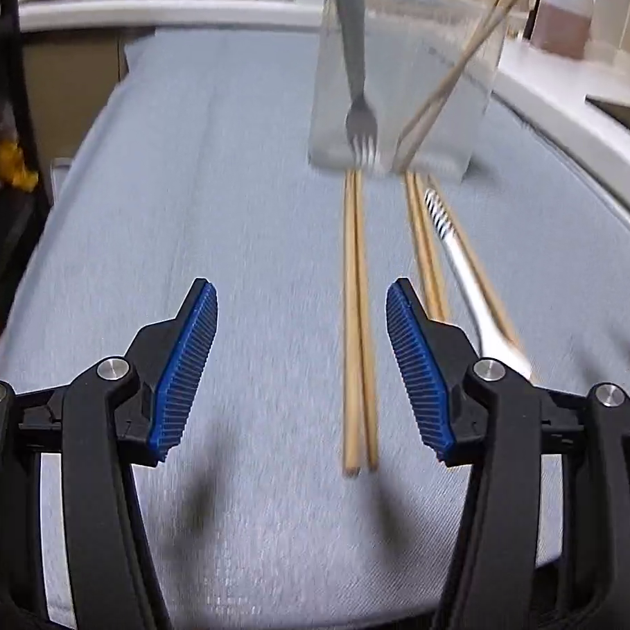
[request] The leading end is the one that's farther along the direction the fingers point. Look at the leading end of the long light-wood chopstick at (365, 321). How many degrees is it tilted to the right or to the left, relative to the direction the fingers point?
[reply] 4° right
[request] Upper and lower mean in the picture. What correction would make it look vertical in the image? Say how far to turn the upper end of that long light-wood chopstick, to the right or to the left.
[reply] turn it 3° right
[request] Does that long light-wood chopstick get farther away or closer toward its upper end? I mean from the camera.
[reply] farther away
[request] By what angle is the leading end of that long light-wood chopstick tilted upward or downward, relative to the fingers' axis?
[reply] 16° up
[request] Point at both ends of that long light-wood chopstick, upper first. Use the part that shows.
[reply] (354, 171) and (371, 471)
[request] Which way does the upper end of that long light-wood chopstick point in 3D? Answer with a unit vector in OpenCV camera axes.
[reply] x=0.04, y=-0.76, z=0.65
